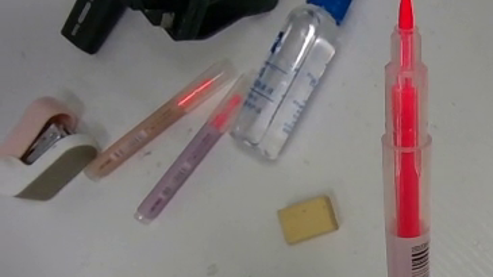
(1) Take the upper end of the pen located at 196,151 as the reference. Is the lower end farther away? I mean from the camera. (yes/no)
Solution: Yes
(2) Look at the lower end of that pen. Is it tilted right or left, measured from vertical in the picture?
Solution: Left
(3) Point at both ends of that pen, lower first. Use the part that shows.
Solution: 141,222 and 251,81
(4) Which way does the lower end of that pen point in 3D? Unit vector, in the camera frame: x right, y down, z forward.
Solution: (-0.62, 0.78, 0.09)
